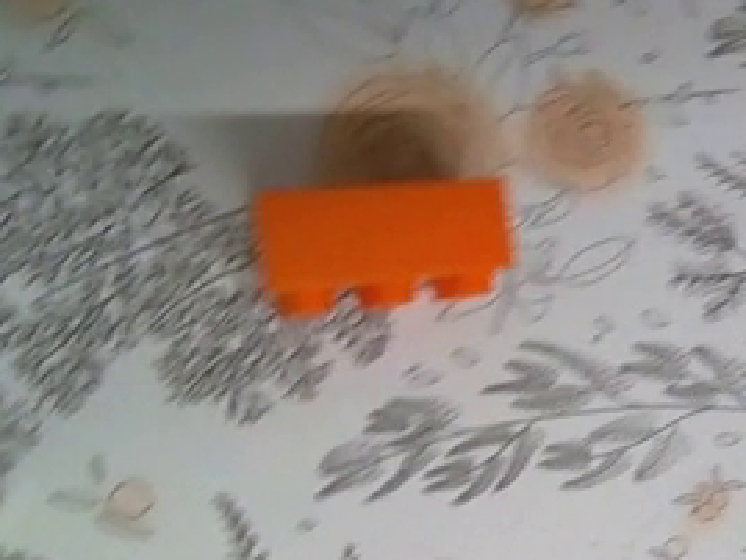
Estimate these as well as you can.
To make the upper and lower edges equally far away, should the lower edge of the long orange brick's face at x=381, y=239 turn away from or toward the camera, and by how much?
turn it away from the camera by 6°

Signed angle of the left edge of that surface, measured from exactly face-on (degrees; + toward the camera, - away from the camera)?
8

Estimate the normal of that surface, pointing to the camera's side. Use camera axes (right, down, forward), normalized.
[0.13, -0.07, -0.99]

